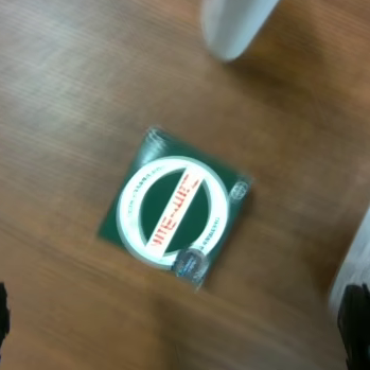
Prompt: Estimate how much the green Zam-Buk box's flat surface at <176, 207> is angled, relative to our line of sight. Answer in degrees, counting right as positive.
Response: -1

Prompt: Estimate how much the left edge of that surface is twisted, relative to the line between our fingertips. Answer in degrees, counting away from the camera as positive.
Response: 2

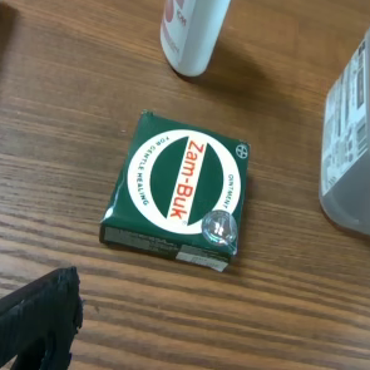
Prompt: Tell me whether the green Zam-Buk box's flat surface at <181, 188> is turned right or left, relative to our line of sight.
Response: right

